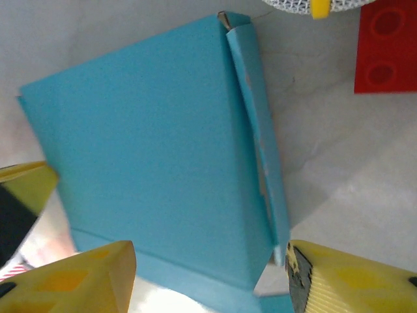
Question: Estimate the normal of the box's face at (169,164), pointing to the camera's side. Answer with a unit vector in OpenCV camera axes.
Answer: x=-0.53, y=0.28, z=-0.80

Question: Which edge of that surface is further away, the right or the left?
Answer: the left edge

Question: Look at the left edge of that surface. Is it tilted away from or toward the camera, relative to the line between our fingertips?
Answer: away from the camera

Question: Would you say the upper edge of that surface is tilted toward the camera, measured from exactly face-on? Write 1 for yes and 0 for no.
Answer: 1

